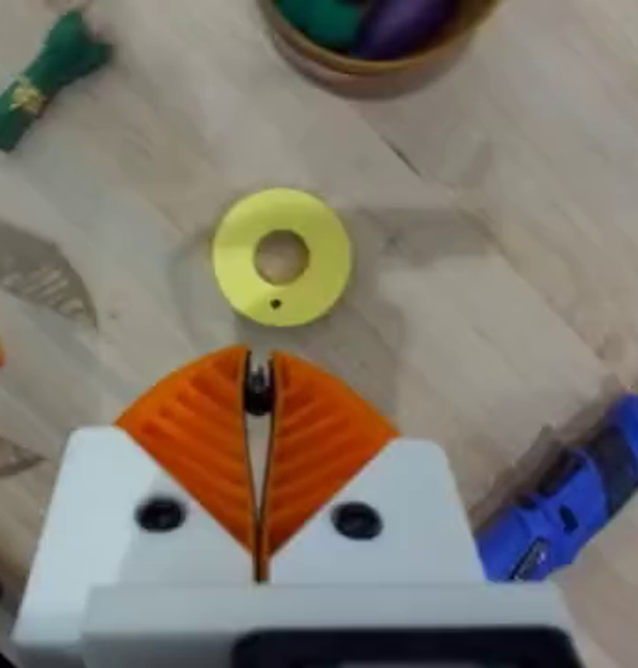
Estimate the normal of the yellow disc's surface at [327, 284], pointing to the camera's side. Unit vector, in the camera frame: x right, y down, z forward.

(0.12, 0.17, -0.98)

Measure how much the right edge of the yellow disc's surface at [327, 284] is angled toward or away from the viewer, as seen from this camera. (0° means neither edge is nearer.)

8 deg away from the viewer

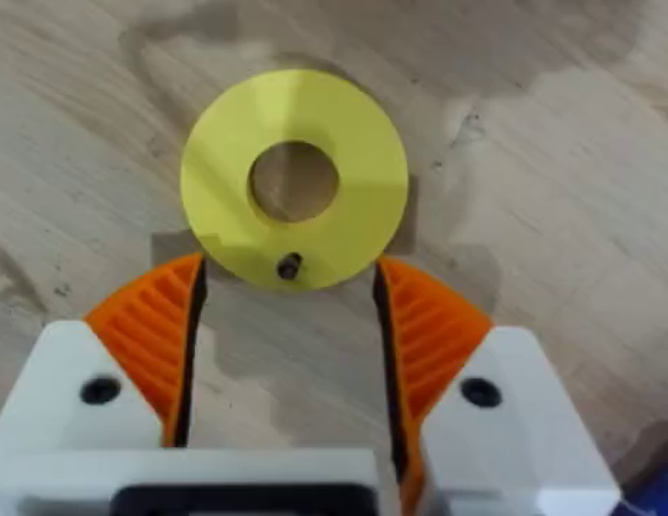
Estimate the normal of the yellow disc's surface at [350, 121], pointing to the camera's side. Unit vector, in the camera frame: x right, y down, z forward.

(0.07, 0.35, -0.93)

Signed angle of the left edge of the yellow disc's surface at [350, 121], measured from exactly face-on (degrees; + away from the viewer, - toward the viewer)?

-6

